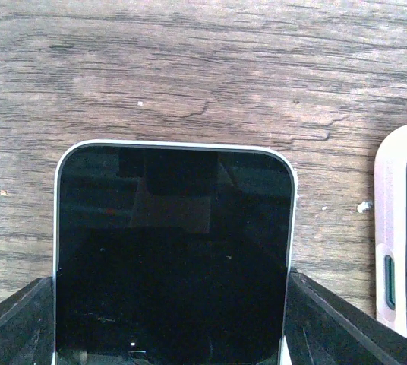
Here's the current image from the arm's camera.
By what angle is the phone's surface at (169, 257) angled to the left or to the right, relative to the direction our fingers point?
to the right by 1 degree

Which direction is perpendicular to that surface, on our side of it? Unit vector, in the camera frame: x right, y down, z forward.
(0.13, 0.04, -0.99)

